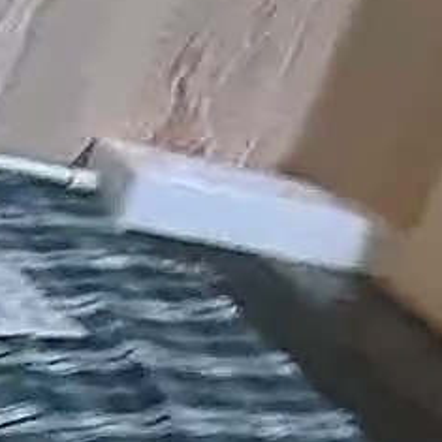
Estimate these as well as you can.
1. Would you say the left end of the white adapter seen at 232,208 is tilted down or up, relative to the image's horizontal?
up
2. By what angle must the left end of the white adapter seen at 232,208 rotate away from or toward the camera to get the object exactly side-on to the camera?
turn it 40° away from the camera
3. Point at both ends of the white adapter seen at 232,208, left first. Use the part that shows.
89,176 and 374,247
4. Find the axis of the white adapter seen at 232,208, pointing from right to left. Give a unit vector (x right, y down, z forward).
(-0.76, -0.17, -0.62)
